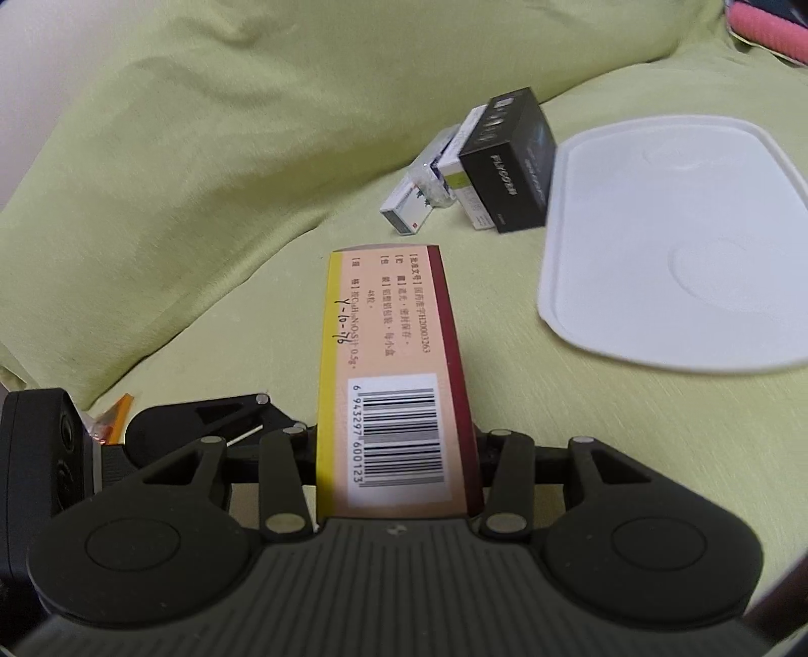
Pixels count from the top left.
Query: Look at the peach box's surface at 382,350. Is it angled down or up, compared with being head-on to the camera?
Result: up
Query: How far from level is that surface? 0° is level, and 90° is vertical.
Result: 29 degrees
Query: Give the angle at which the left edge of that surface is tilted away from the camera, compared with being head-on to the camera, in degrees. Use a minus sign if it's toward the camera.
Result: 4
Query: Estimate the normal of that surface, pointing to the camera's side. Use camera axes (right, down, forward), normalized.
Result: (-0.02, -0.54, -0.84)
